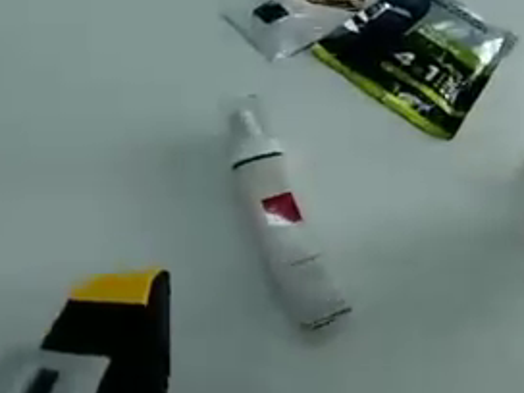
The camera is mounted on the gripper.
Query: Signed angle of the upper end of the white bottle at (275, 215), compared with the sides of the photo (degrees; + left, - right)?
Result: 21
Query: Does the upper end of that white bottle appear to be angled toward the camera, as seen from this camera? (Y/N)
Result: N
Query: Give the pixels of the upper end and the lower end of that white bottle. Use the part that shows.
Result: (236, 102) and (322, 326)
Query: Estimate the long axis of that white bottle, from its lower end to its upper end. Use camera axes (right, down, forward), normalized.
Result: (-0.30, -0.87, 0.39)
